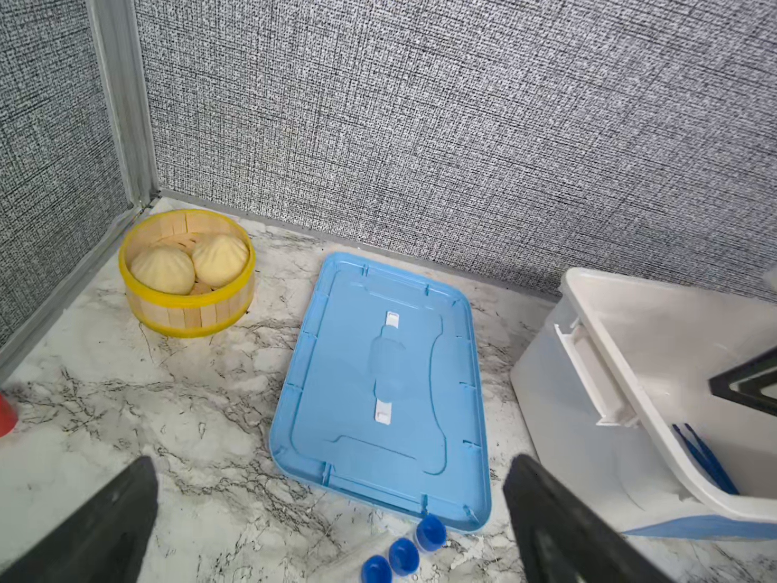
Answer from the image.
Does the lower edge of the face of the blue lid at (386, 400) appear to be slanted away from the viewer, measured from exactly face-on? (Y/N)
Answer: N
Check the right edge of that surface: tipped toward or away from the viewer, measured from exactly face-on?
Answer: Away from the viewer
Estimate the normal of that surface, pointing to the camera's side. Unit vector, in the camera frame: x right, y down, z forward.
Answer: (0.31, -0.66, -0.68)
